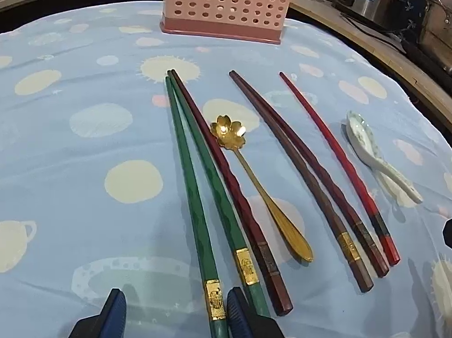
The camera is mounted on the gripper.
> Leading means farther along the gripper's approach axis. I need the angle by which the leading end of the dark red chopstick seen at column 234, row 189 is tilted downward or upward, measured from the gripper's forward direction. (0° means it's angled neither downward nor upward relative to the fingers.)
Upward by 43 deg
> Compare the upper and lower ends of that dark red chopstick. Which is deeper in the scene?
The upper end
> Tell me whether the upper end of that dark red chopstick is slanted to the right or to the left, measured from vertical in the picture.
To the left
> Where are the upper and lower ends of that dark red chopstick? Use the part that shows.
column 172, row 69 and column 285, row 314
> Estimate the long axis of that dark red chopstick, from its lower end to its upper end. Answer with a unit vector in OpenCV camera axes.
[-0.34, -0.72, 0.61]
